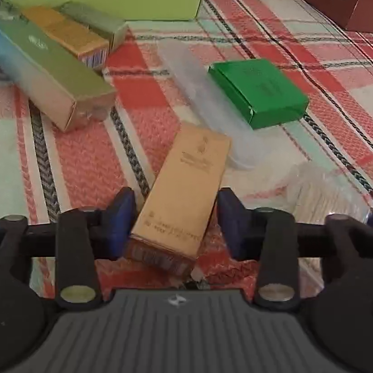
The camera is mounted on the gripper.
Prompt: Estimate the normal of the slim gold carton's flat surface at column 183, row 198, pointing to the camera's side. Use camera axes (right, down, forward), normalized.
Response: x=0.18, y=-0.63, z=-0.75

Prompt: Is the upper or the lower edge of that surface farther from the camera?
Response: The upper edge

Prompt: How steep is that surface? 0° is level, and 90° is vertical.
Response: 5 degrees

